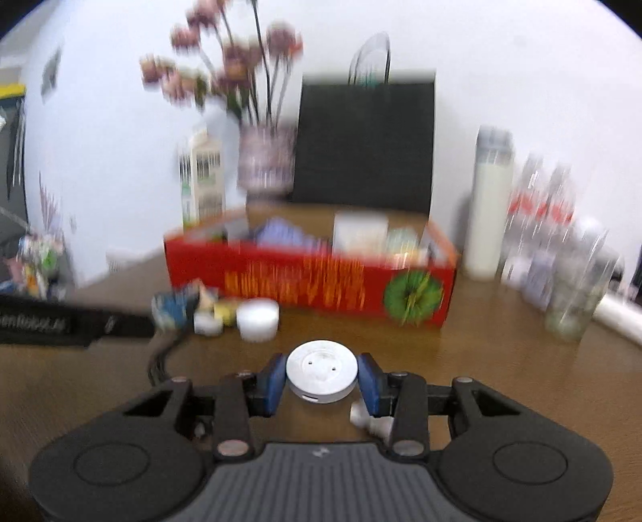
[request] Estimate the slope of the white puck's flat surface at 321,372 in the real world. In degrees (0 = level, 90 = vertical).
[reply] 24 degrees
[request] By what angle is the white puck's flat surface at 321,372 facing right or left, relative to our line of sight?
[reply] 0 degrees
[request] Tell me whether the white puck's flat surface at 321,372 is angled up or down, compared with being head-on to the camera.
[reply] up
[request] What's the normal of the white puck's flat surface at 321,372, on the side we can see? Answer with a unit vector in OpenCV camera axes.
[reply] (0.00, -0.73, -0.69)
